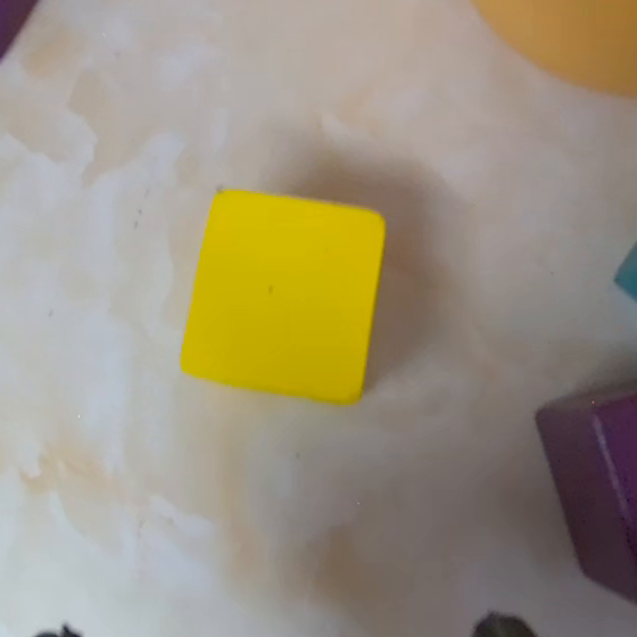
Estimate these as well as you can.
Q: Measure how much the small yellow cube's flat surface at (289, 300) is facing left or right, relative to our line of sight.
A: 3 degrees left
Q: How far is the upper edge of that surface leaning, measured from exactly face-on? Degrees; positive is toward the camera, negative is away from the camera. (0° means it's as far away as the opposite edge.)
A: -8
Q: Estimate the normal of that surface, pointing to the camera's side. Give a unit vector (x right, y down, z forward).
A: (-0.02, -0.12, -0.99)
